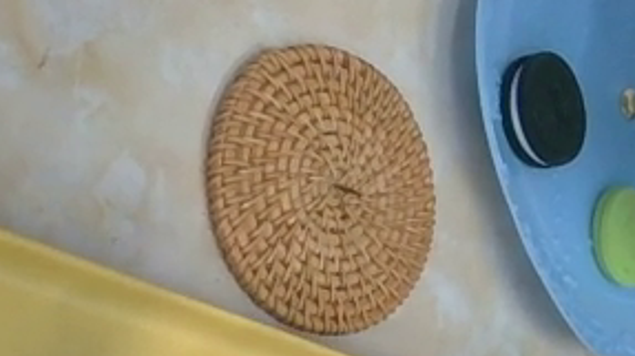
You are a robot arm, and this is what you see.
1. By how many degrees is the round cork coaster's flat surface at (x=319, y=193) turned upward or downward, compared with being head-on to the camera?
upward by 9°
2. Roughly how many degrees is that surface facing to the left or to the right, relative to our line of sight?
to the right by 42°
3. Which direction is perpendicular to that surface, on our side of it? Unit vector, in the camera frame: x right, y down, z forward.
[0.66, -0.13, -0.74]
